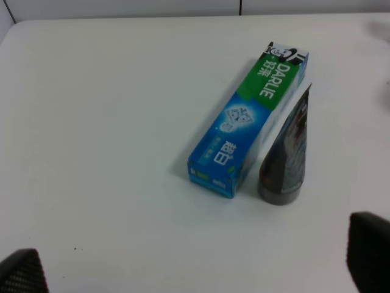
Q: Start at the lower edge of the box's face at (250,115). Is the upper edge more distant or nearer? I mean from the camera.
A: more distant
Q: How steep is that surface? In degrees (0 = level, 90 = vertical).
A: 1°
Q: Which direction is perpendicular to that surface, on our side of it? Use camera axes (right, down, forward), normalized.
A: x=-0.03, y=-0.63, z=-0.78
